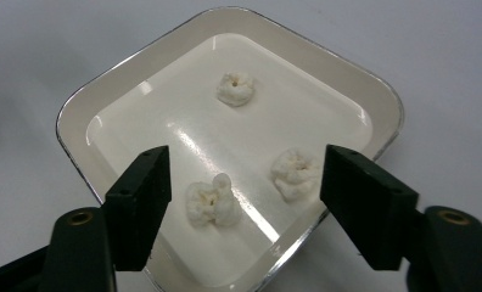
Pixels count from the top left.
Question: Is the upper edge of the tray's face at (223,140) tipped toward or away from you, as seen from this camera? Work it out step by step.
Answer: Normal (right, down, forward): x=-0.06, y=-0.51, z=-0.86
Result: Away

